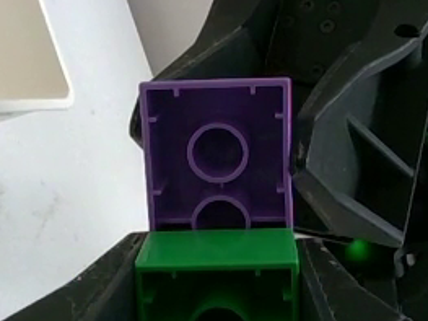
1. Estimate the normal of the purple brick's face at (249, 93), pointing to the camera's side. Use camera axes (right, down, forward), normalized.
(-0.07, 0.21, -0.98)
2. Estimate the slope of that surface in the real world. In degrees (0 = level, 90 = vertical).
79 deg
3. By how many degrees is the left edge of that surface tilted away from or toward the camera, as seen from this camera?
Away by 1 deg
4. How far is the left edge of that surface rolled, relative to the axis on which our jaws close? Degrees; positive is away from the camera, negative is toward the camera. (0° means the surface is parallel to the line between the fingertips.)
0
